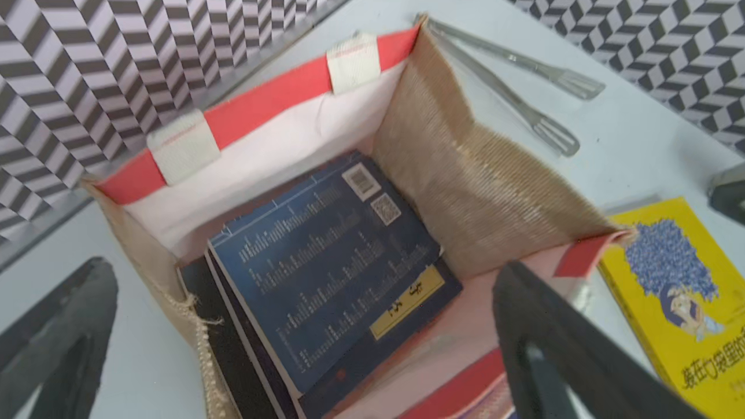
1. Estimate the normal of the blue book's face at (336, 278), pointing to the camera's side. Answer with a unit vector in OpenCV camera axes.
(0.31, -0.35, -0.88)
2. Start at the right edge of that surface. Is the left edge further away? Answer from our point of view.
no
